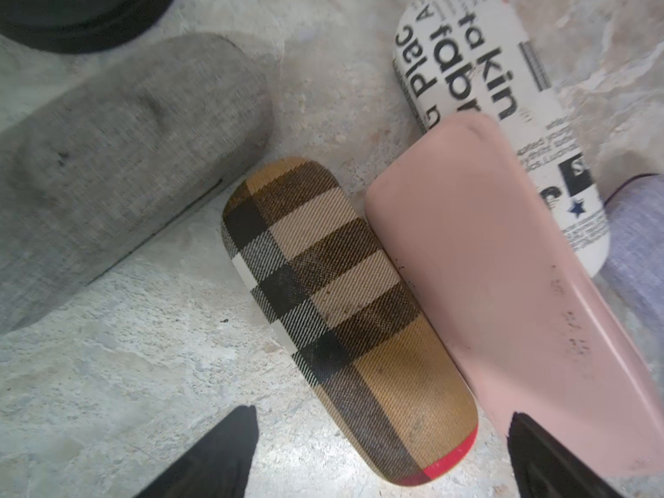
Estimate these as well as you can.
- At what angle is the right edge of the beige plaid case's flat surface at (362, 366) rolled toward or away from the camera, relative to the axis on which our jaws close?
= toward the camera by 2°
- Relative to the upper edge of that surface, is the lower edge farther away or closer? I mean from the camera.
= farther away
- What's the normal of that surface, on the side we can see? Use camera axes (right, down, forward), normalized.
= (-0.22, 0.08, -0.97)
